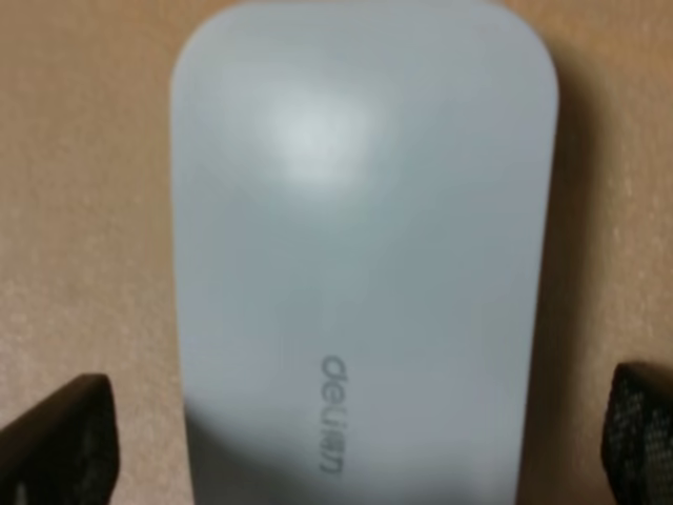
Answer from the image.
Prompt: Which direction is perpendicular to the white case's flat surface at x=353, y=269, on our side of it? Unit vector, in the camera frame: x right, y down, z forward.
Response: (-0.22, 0.25, -0.94)

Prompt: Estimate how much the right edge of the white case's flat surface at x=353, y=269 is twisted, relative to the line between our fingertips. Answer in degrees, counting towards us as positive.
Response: 13

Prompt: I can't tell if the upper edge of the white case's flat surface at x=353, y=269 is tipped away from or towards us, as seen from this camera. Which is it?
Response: towards us

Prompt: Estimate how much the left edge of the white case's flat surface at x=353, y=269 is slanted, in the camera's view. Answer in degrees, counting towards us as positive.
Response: -12

